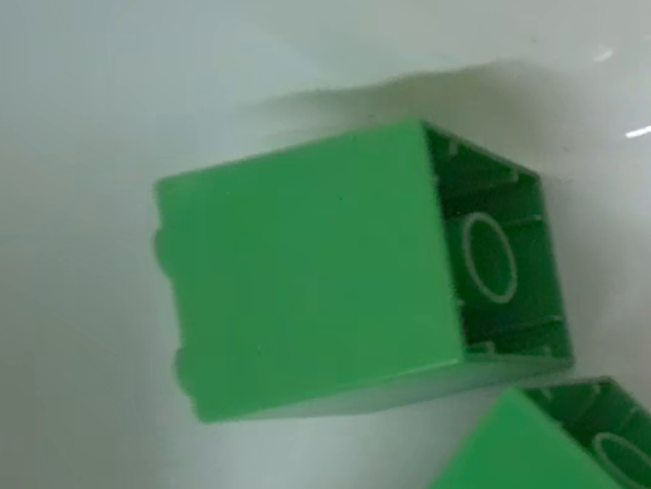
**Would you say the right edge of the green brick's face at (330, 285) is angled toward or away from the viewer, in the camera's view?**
toward the viewer

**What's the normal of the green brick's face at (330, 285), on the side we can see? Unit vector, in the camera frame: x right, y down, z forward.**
x=-0.60, y=-0.10, z=-0.80

